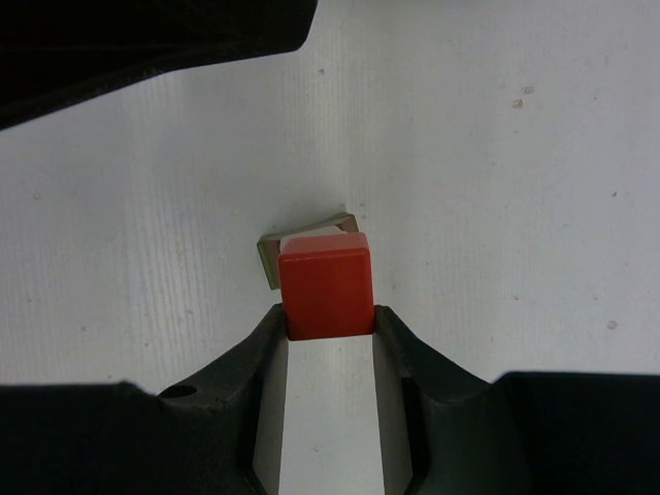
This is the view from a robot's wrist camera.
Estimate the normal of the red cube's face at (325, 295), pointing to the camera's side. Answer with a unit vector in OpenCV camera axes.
[-0.03, 0.18, -0.98]

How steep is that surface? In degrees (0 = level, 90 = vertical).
8 degrees.

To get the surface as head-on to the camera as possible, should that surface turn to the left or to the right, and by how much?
Turn it to the right by 3 degrees.

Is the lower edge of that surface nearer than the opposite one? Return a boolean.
False

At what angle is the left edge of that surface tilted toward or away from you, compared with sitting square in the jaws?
Away from me by 1 degree.

